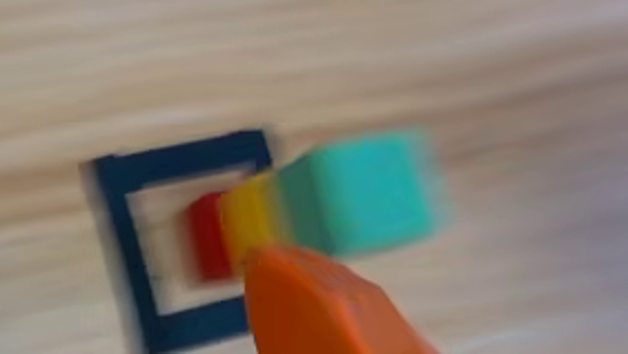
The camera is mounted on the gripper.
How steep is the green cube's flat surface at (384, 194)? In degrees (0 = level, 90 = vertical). 4°.
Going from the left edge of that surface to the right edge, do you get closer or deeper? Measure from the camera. Deeper.
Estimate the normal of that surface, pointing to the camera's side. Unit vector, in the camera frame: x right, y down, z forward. (0.48, -0.22, -0.85)
